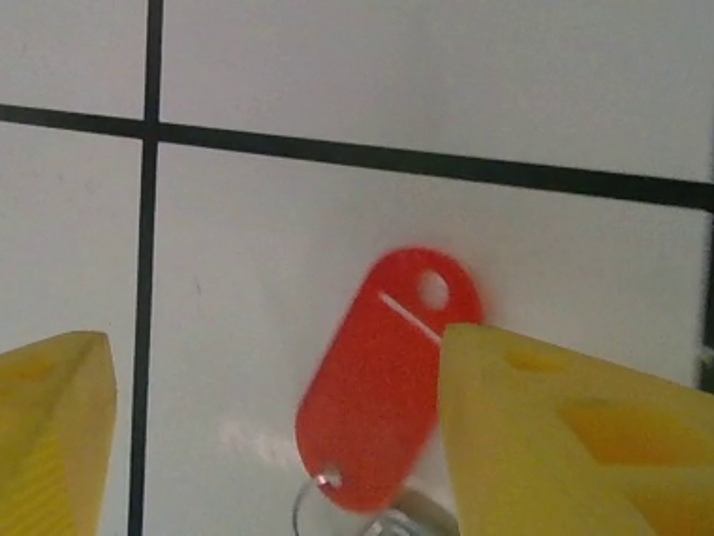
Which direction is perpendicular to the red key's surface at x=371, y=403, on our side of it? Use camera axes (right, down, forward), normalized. [-0.42, 0.20, -0.89]
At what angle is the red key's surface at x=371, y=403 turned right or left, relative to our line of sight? 26 deg left.
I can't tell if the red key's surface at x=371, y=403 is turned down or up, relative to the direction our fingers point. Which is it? Up.
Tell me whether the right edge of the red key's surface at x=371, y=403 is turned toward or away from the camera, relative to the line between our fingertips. Toward the camera.
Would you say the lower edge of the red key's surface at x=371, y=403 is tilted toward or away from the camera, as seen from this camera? Away from the camera.
